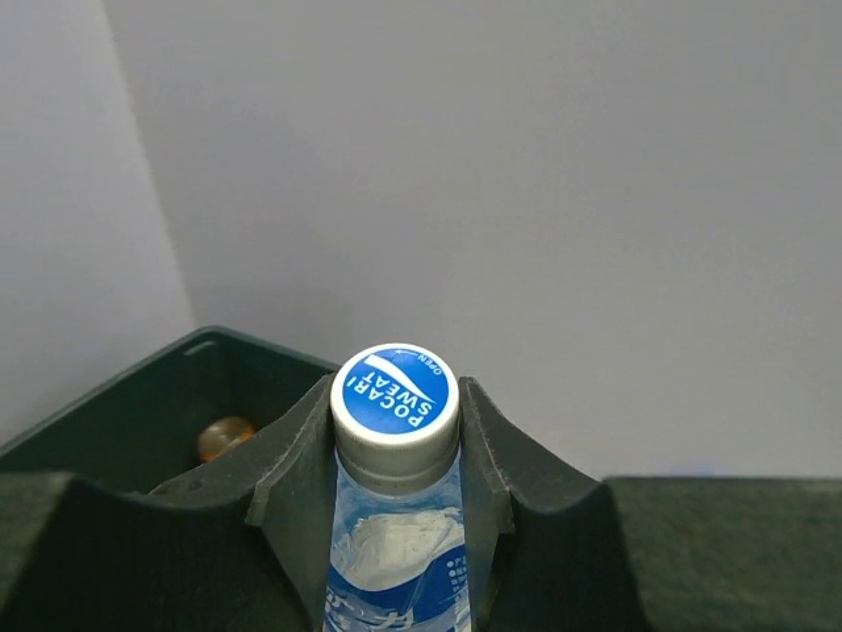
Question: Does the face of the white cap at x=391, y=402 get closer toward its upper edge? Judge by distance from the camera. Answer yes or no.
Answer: no

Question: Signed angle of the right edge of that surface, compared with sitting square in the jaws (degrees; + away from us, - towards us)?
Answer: 1

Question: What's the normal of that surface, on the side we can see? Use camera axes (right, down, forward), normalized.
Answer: (0.01, -0.65, -0.76)

